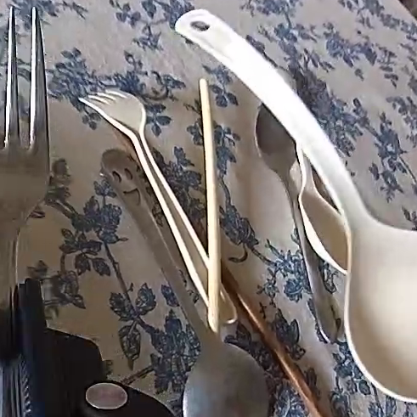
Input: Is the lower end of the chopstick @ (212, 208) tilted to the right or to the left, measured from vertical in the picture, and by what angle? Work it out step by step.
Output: Ends: lower (212, 337); upper (203, 78)
Result: 2 deg right
